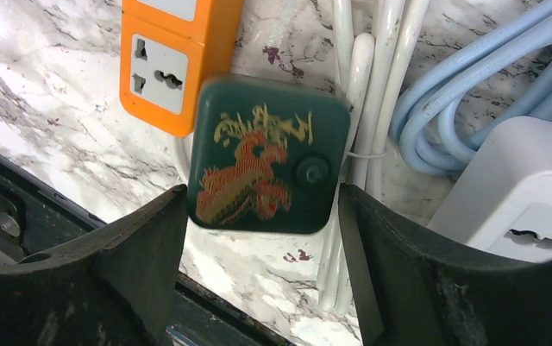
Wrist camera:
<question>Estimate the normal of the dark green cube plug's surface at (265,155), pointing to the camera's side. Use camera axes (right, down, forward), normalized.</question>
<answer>[0.16, 0.36, -0.92]</answer>
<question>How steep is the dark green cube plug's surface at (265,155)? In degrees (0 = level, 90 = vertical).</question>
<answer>32°</answer>
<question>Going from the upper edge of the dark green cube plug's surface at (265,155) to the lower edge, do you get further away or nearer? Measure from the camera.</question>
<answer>Further away</answer>
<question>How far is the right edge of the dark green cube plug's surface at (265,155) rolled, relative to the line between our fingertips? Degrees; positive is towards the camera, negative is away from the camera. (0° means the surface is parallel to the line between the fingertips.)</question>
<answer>-10</answer>
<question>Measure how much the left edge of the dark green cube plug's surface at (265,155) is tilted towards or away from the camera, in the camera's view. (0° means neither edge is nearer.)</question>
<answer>8° towards</answer>
